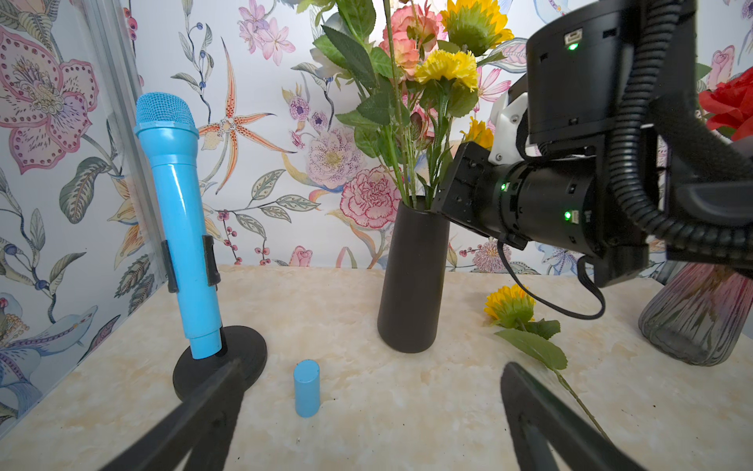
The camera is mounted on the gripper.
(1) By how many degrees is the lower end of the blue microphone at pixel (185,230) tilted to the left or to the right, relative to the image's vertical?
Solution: 10 degrees right
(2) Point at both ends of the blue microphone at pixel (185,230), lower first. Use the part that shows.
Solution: (208,356) and (160,92)
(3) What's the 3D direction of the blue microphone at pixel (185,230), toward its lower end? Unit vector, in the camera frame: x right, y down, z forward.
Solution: (0.14, 0.99, 0.09)
